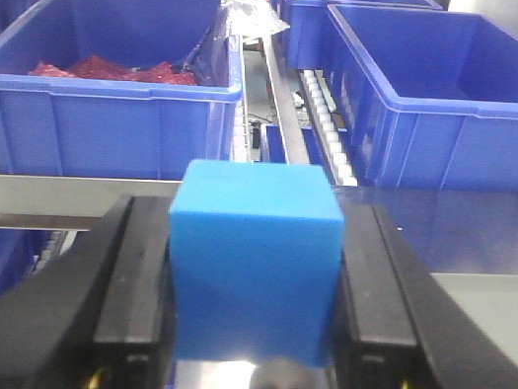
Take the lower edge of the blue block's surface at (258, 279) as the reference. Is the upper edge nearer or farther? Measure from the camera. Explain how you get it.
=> Normal (right, down, forward): [-0.01, 0.60, -0.80]
Result: Nearer.
